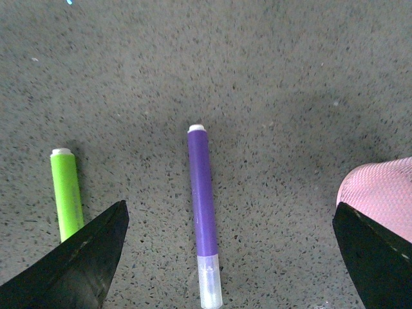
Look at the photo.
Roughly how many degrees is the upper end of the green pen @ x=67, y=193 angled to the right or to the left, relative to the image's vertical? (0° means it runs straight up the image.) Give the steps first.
Ends: upper x=61, y=148; lower x=73, y=239
Result: To the left by 8 degrees.
